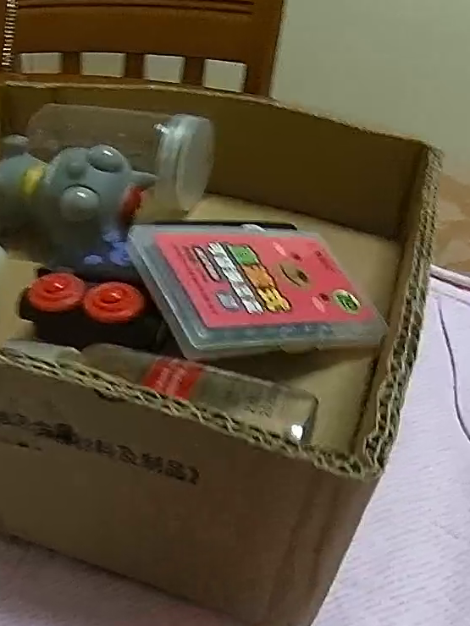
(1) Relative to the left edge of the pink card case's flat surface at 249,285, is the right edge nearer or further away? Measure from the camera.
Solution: Further away
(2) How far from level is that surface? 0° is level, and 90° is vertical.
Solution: 20 degrees
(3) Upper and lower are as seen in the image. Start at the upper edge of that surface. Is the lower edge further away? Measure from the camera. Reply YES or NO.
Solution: NO
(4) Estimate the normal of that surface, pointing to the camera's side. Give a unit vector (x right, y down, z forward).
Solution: x=0.40, y=-0.66, z=-0.63
